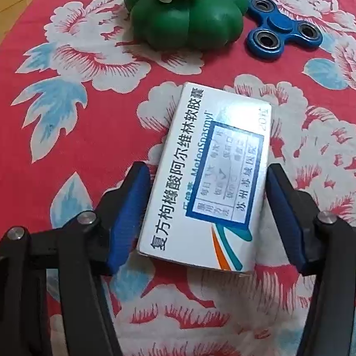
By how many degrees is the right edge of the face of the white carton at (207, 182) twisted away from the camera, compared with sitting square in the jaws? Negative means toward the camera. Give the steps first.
Normal (right, down, forward): [0.03, -0.25, -0.97]
Line between the fingertips: [0.99, 0.02, -0.11]
Result: 8
